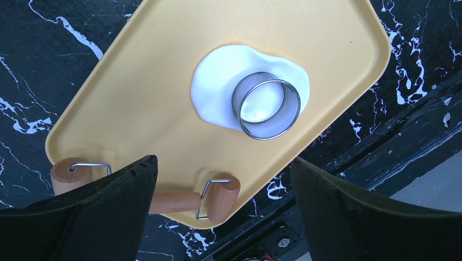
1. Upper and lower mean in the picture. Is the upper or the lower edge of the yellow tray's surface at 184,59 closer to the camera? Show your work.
Normal (right, down, forward): (0.24, 0.47, -0.85)
Result: upper
